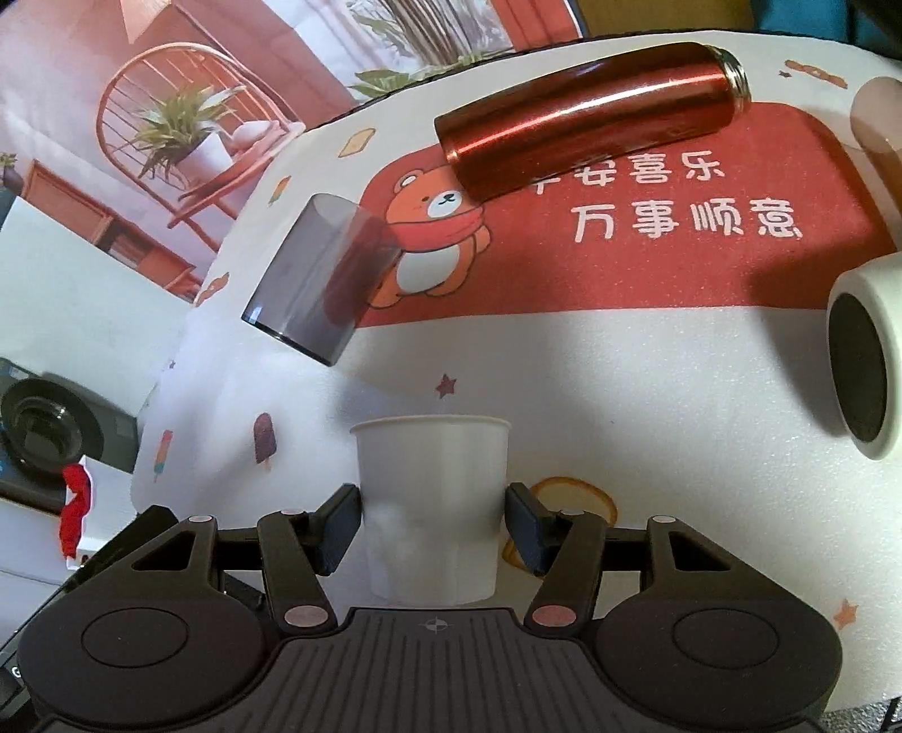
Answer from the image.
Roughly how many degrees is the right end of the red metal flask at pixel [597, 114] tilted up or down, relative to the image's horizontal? up by 14 degrees
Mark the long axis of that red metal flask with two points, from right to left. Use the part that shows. [749, 88] and [448, 162]
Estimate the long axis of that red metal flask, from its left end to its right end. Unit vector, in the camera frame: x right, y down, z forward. x=0.91, y=-0.24, z=-0.35
